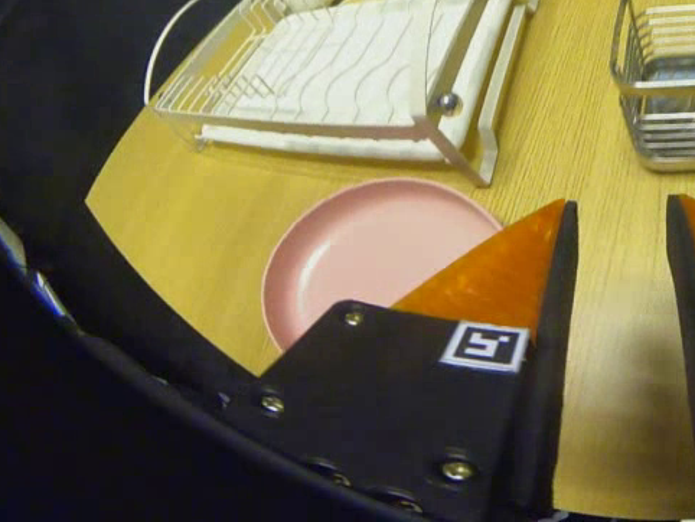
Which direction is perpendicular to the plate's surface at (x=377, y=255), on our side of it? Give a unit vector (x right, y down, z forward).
(-0.62, -0.33, -0.71)
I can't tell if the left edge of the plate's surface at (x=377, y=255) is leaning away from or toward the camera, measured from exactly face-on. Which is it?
Away from the camera.
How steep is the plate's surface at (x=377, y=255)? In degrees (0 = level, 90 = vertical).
5 degrees.
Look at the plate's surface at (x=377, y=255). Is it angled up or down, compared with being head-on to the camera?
Up.
